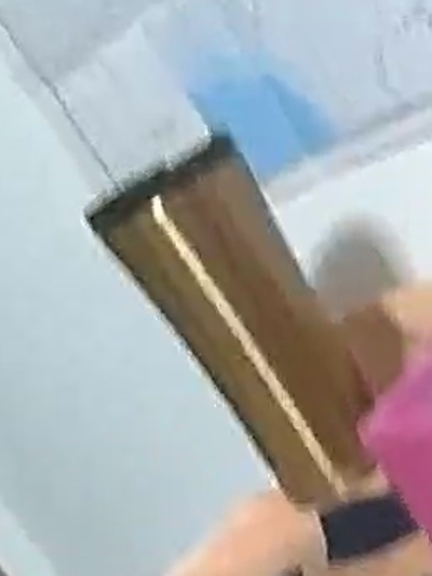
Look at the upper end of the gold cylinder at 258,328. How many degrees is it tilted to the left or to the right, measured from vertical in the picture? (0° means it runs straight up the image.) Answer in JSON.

{"direction": "left", "degrees": 29}

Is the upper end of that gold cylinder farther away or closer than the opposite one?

closer

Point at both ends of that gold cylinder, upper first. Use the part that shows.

164,163 and 351,497

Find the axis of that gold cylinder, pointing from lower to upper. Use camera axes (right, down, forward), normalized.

x=-0.48, y=-0.87, z=-0.14

